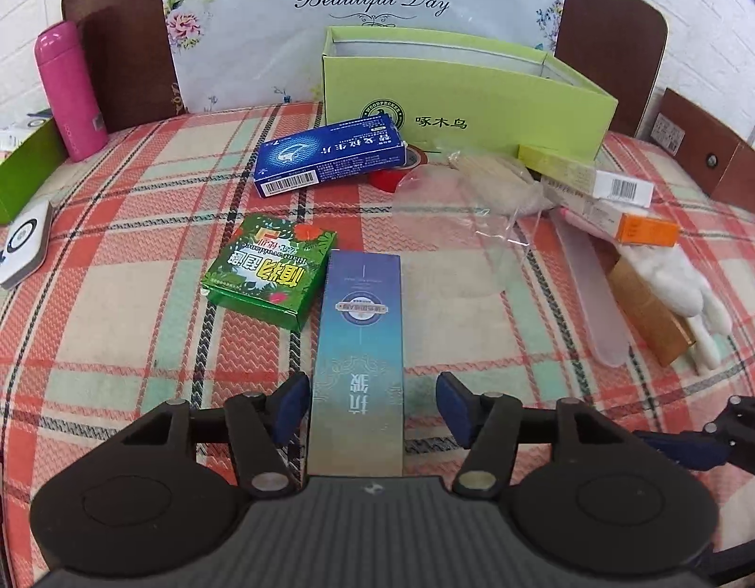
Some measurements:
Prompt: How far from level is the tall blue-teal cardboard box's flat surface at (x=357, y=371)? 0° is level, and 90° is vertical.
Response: 1 degree

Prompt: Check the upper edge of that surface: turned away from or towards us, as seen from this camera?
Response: away

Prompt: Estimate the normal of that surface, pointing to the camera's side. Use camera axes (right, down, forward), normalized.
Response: x=0.05, y=-0.61, z=-0.79

